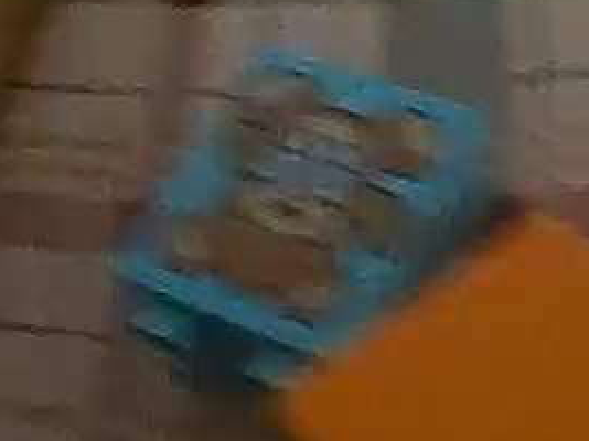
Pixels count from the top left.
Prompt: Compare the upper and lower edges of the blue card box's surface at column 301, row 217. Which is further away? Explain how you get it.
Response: Normal (right, down, forward): [-0.15, -0.40, -0.90]
Result: the upper edge

